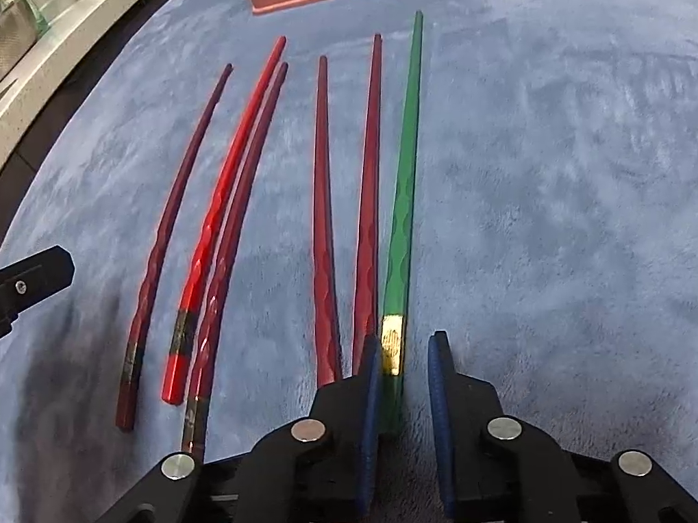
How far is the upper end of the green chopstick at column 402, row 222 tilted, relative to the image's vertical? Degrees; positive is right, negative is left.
4
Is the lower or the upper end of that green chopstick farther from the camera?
the upper end
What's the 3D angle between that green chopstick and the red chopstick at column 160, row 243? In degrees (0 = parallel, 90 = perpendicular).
4°
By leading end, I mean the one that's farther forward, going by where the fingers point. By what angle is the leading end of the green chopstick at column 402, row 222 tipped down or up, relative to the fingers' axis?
up by 44°
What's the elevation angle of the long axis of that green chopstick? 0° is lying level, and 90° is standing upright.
1°
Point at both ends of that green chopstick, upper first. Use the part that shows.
column 418, row 11 and column 387, row 433
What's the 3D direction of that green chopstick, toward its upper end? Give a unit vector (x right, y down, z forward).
x=0.12, y=-0.87, z=0.47
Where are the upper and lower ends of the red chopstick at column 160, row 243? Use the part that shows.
column 229, row 64 and column 123, row 430
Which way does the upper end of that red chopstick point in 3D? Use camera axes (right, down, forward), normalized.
x=0.05, y=-0.88, z=0.48
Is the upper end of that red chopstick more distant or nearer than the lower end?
more distant
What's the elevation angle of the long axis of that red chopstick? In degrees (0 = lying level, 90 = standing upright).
0°
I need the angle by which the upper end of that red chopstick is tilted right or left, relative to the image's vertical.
right by 16°
